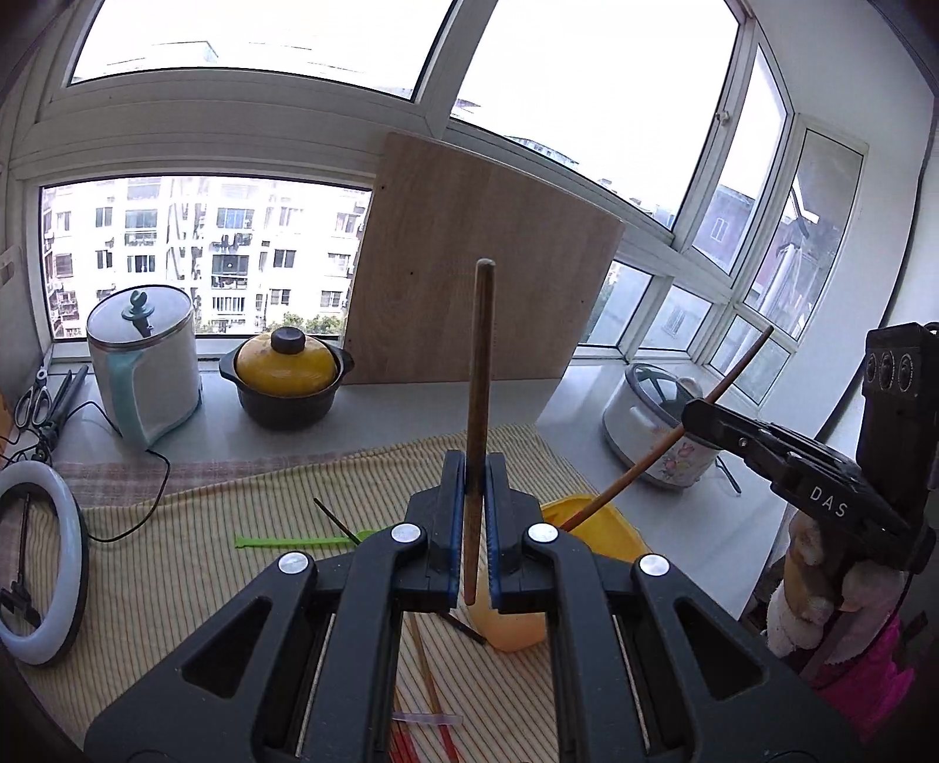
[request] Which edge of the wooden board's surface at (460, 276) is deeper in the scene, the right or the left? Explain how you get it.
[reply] Normal (right, down, forward): [0.48, 0.55, -0.69]
Result: The right edge.
